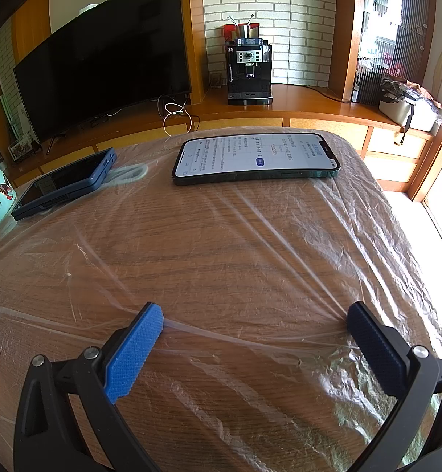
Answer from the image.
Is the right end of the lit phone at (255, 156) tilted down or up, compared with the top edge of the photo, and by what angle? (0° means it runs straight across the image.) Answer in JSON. {"direction": "up", "degrees": 3}
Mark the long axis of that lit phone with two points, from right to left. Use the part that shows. (340, 156) and (170, 164)
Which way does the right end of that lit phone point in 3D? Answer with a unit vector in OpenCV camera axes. [0.99, -0.07, -0.12]
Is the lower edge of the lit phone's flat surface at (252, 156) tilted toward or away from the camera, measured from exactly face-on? toward
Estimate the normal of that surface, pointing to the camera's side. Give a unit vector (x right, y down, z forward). [-0.14, -0.60, -0.79]
